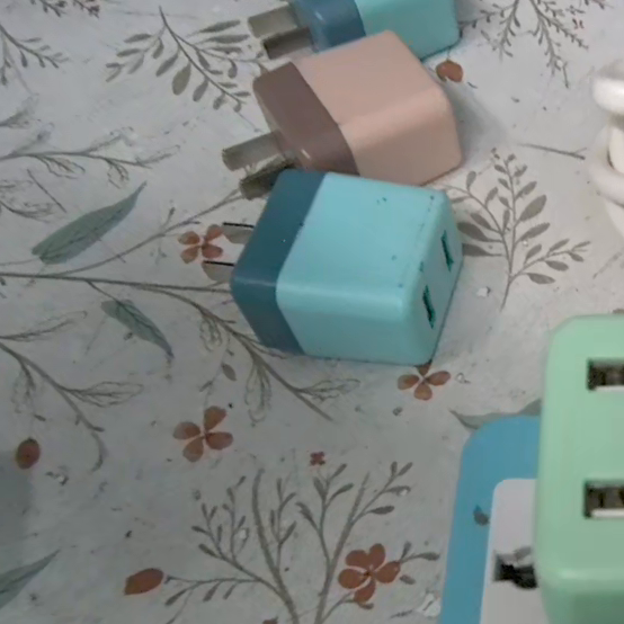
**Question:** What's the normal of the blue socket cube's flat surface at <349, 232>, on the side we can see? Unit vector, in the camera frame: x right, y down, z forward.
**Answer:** x=-0.28, y=-0.60, z=-0.75

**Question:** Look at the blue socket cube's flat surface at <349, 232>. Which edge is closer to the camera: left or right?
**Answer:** Right.

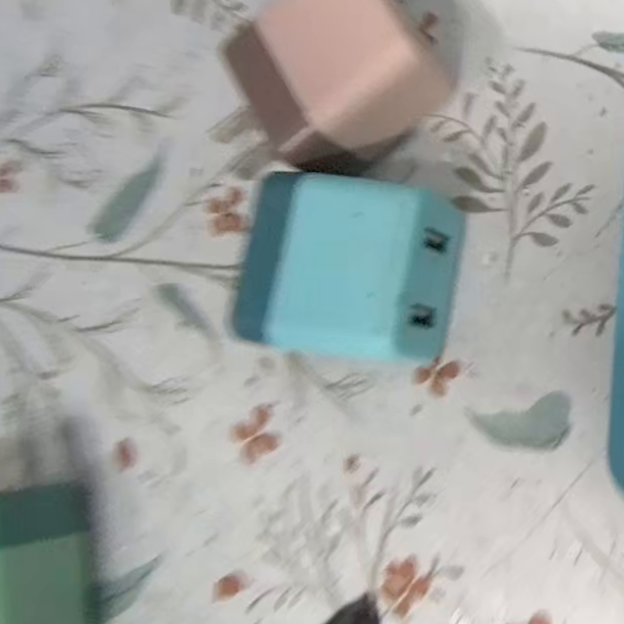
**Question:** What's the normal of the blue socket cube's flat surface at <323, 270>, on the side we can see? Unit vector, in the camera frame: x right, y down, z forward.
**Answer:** x=-0.58, y=-0.12, z=-0.80

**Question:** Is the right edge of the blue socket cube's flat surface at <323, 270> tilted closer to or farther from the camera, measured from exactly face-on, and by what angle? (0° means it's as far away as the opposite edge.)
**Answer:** 35 deg closer.

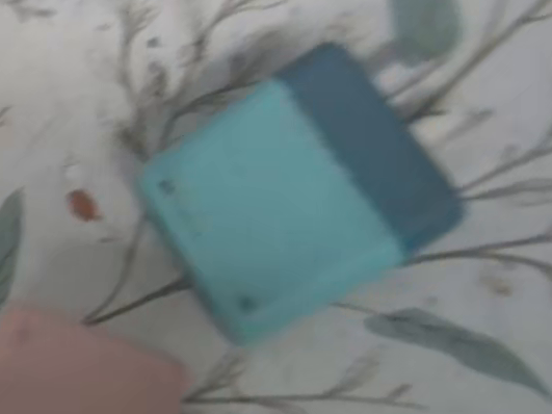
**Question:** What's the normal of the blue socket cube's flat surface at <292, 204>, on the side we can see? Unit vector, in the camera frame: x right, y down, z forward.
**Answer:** x=0.13, y=-0.16, z=-0.98

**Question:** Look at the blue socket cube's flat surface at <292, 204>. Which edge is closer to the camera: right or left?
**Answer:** Left.

